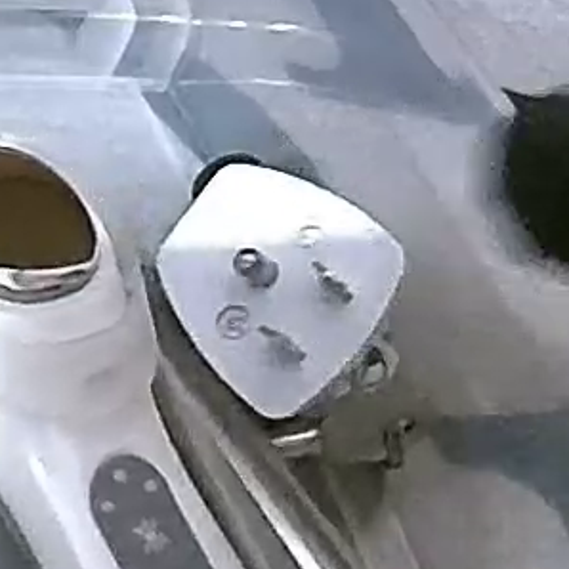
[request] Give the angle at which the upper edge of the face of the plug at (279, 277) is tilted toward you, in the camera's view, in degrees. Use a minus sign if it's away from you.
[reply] 7
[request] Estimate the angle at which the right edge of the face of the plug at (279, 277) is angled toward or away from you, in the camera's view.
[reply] 2 deg toward me
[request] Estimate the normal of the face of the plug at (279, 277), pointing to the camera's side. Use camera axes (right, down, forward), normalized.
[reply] x=-0.03, y=0.12, z=-0.99
